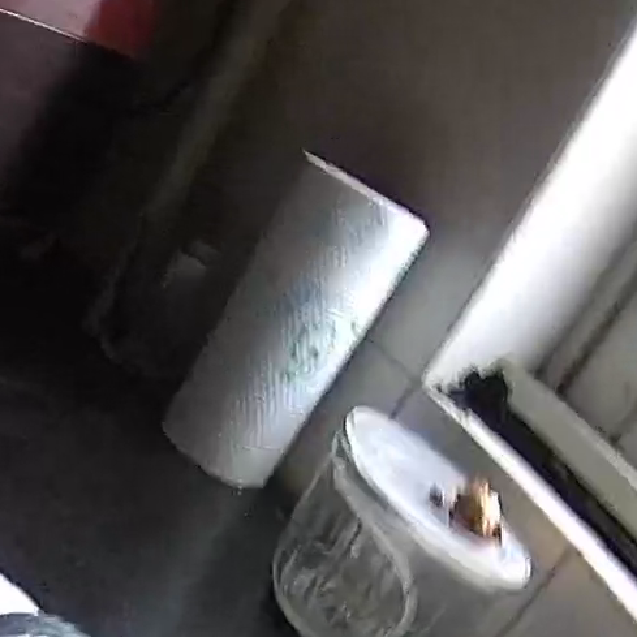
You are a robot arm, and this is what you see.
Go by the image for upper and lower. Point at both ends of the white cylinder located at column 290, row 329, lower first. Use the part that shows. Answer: column 203, row 469 and column 376, row 190
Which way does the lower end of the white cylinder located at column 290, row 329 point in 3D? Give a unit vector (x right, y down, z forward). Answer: (-0.53, 0.83, 0.15)
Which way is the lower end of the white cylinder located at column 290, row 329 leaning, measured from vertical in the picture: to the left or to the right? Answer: left
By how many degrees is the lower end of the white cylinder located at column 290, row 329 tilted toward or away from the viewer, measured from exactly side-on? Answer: away by 10°
